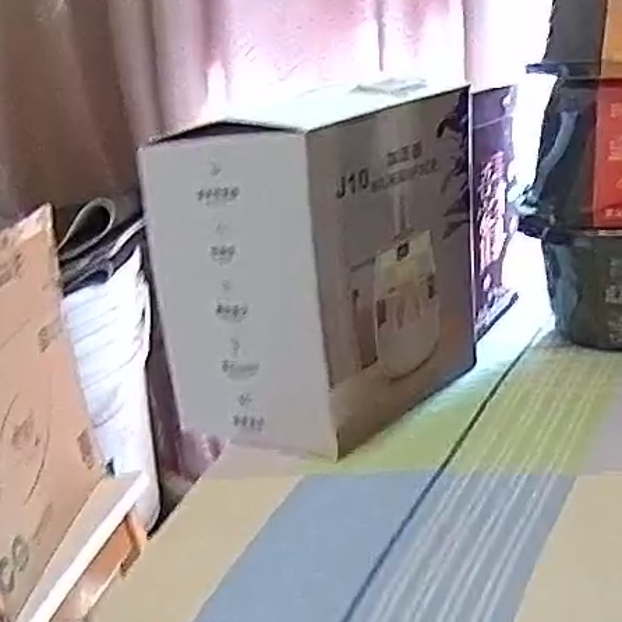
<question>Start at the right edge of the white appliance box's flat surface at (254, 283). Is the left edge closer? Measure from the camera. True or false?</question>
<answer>false</answer>
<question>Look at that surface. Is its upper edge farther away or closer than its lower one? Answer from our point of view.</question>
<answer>closer</answer>
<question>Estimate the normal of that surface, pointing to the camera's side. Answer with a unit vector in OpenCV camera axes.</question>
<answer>(-0.64, 0.32, -0.70)</answer>
